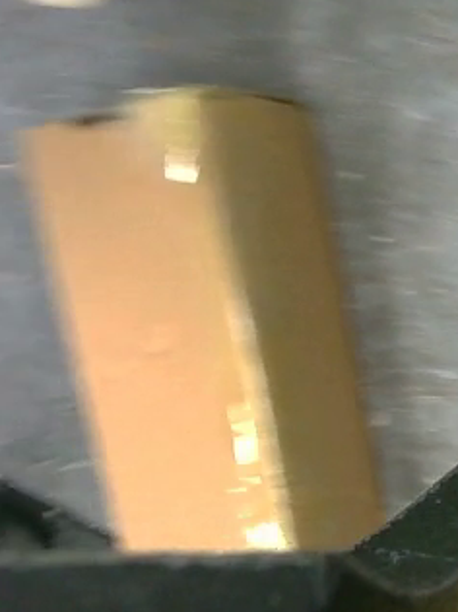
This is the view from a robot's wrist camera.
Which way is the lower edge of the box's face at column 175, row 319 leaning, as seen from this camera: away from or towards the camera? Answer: Away from the camera
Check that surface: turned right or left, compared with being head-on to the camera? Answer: Left
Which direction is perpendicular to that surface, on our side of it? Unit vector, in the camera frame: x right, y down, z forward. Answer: x=-0.74, y=0.21, z=-0.63
